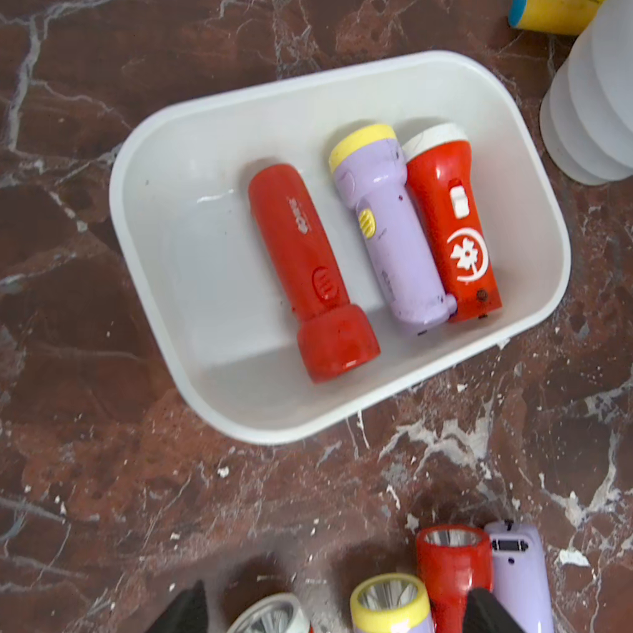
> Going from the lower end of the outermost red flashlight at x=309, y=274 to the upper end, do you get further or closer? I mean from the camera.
Further.
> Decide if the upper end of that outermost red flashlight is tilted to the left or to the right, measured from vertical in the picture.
Left.
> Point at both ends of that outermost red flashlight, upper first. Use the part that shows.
x=266, y=168 and x=347, y=371
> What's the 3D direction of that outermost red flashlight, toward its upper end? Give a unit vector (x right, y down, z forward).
[-0.38, -0.90, 0.20]
